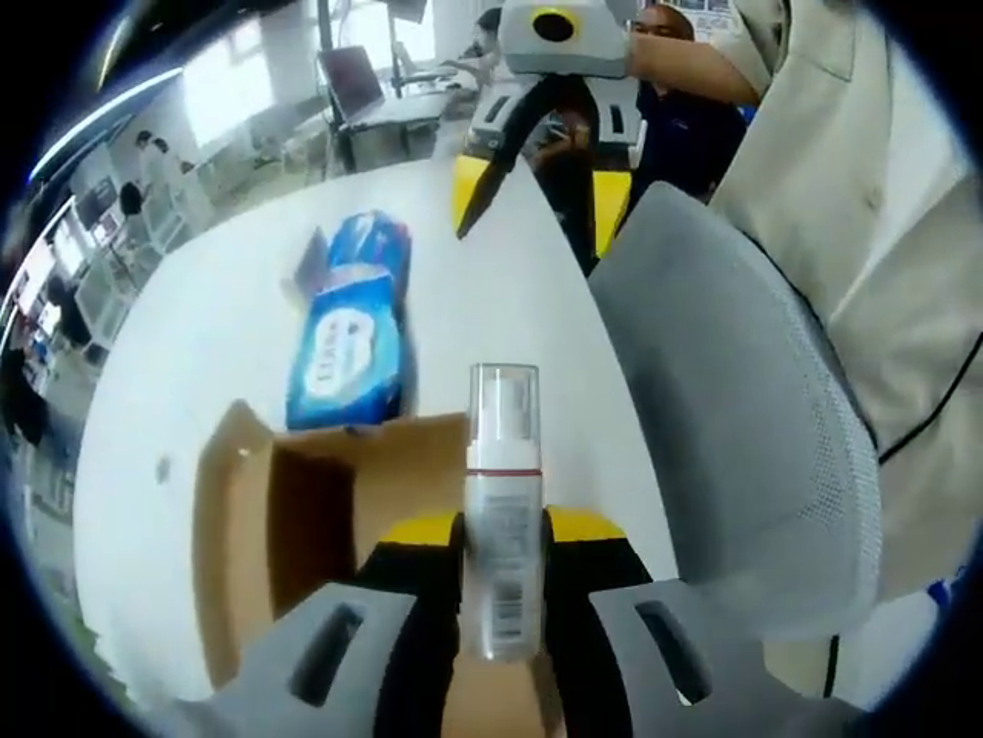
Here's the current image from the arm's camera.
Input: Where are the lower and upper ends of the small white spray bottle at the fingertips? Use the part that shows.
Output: (501, 660) and (504, 365)
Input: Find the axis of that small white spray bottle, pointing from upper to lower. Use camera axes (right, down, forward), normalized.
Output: (-0.02, 0.91, -0.42)
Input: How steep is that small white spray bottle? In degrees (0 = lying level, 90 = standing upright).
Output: 8°
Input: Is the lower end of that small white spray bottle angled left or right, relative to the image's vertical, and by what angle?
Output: 0°
